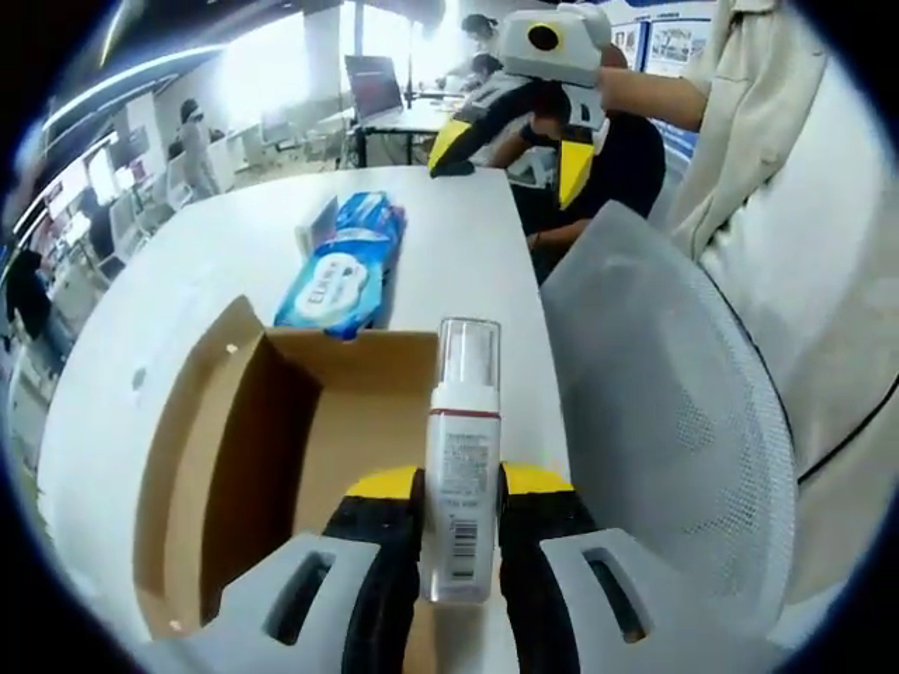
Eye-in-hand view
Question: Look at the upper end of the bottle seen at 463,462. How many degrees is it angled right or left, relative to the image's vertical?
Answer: right by 3°

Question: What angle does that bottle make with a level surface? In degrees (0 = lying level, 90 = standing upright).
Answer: 13°

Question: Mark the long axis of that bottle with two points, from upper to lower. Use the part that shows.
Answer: 470,318 and 455,603

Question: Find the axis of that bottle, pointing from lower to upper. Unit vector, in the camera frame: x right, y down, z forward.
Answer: [0.07, -0.89, 0.46]

